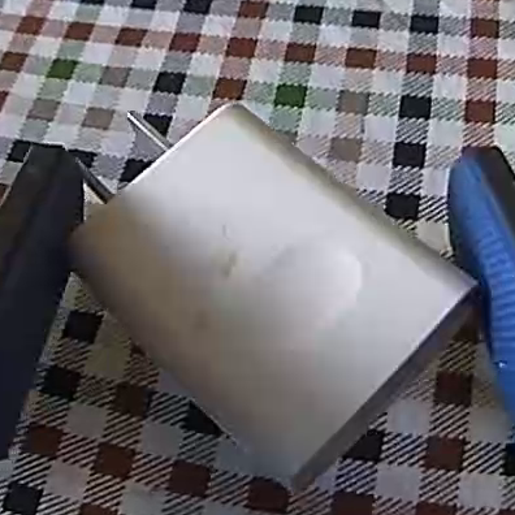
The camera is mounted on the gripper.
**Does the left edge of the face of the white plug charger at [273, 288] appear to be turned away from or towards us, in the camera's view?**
Away from us

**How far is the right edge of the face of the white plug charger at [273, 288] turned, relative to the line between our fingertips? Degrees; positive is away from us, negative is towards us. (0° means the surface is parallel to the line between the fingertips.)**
-10

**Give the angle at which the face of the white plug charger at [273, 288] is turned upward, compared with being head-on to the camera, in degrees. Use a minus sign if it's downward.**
19

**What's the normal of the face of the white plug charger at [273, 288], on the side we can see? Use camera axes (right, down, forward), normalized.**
x=-0.18, y=-0.36, z=-0.91

